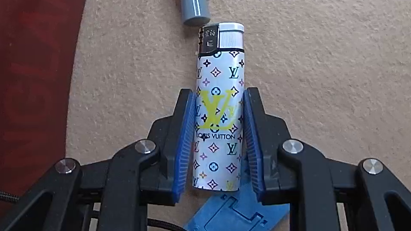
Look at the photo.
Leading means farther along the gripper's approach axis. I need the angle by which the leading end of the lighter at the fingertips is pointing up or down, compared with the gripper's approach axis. up by 59°
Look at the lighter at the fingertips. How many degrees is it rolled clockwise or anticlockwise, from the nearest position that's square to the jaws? clockwise by 2°
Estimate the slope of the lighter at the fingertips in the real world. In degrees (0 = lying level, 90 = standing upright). 1°
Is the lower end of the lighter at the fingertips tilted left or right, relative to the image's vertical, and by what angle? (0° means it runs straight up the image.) left by 1°
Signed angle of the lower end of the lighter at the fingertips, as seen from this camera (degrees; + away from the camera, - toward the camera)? 0
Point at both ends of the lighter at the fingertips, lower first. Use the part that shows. (217, 190) and (221, 22)
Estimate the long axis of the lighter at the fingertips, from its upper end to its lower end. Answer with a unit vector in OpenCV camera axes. x=-0.03, y=1.00, z=0.04
